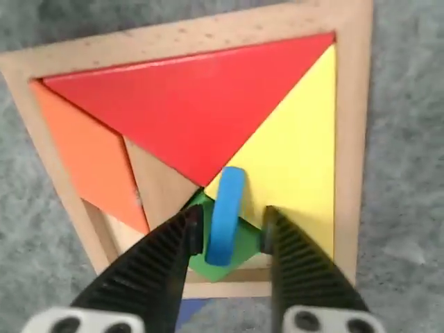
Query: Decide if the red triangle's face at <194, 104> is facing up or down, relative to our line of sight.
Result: Down.
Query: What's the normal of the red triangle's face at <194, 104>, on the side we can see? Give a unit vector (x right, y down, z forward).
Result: [-0.04, 0.48, -0.88]
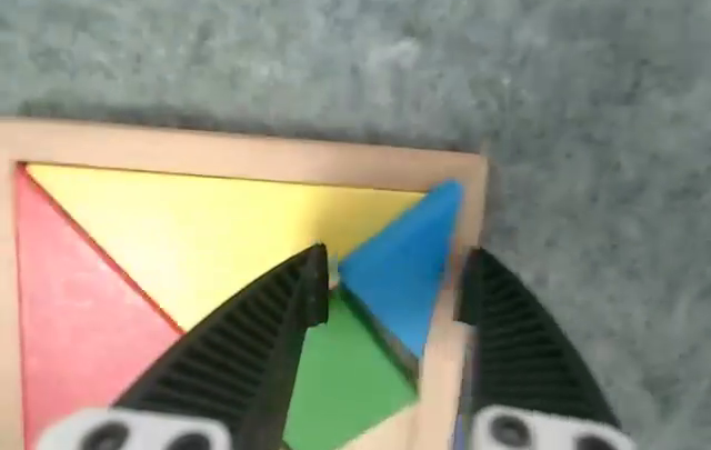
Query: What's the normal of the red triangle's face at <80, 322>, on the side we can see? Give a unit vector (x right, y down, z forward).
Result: [-0.02, 0.25, -0.97]
